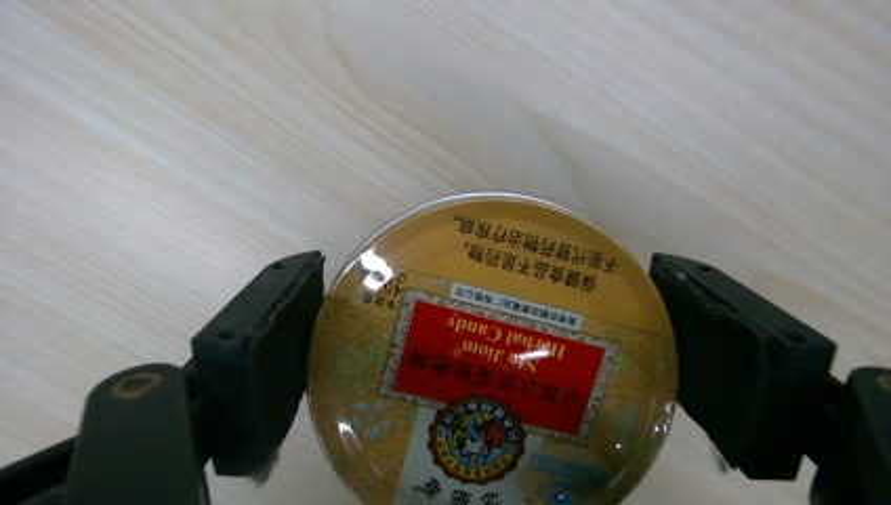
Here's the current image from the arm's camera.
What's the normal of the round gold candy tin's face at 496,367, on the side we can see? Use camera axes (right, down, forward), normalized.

x=0.02, y=0.08, z=-1.00

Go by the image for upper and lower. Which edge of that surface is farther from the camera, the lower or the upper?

Lower.

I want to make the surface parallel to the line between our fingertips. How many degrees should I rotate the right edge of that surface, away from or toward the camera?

Turn it 1 degree toward the camera.

